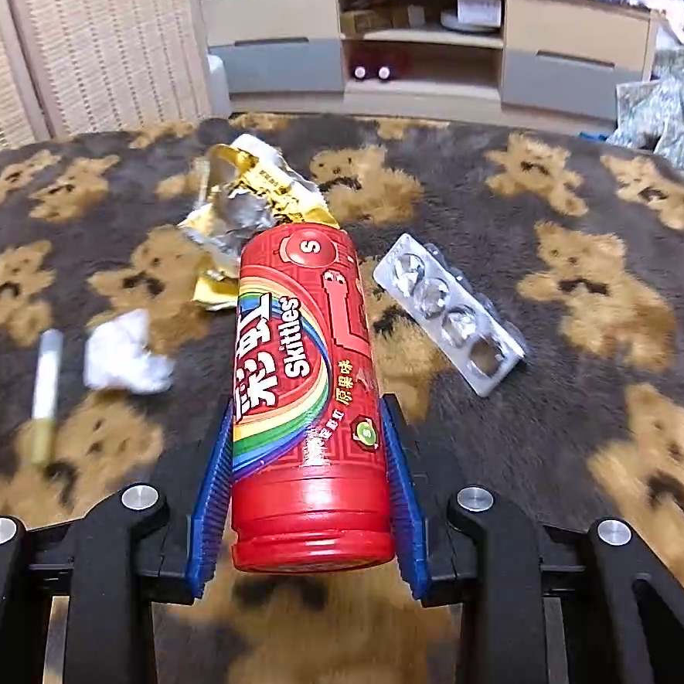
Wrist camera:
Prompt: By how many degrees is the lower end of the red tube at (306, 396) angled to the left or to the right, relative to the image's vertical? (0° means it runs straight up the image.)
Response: Right by 2 degrees.

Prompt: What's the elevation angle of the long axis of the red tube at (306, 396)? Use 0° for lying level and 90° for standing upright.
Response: 10 degrees.

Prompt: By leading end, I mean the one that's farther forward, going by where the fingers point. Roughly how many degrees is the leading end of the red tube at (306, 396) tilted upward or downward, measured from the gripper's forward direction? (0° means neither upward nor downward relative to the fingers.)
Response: Up by 38 degrees.

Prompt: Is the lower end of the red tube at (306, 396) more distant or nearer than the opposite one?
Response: Nearer.

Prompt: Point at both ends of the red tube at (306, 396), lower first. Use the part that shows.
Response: (312, 573) and (300, 218)

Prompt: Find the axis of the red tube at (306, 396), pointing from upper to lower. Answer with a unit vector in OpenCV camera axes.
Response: [0.07, 0.86, -0.51]

